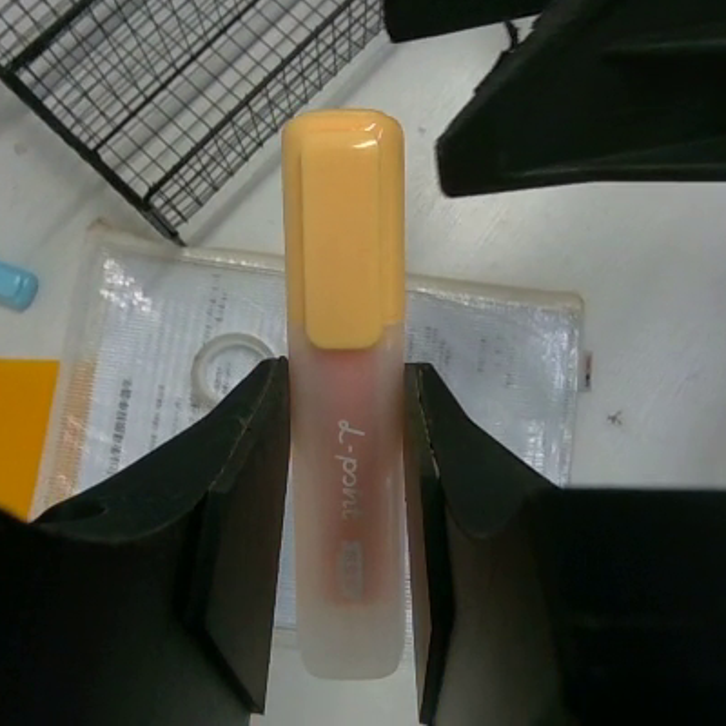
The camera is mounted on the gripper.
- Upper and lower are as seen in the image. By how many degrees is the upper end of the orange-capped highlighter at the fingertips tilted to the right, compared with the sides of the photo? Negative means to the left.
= -1
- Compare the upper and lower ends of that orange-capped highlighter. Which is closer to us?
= Upper.
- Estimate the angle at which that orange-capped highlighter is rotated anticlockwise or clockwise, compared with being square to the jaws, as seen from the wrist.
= 0 degrees.
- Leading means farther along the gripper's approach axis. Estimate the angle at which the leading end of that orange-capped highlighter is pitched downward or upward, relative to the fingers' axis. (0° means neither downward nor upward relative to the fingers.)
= Up by 49 degrees.
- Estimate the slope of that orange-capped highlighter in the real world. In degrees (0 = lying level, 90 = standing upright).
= 18 degrees.
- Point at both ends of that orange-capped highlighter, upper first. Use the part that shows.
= (341, 111) and (348, 679)
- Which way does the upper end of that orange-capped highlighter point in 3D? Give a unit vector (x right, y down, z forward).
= (-0.01, -0.97, -0.25)
